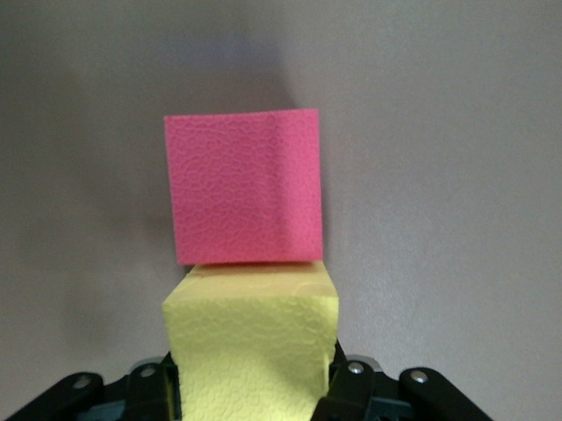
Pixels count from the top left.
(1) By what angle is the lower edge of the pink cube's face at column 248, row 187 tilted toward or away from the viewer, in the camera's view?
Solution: away by 3 degrees
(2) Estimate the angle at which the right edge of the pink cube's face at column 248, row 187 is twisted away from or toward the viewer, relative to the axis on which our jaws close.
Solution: toward by 2 degrees
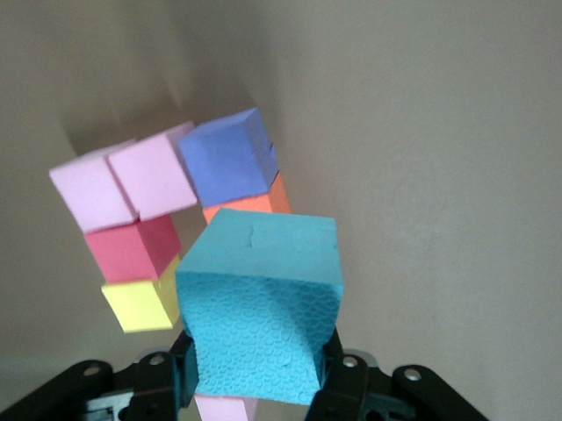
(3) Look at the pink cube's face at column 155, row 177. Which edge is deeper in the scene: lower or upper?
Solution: lower
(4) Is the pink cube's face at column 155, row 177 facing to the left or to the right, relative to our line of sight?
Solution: left
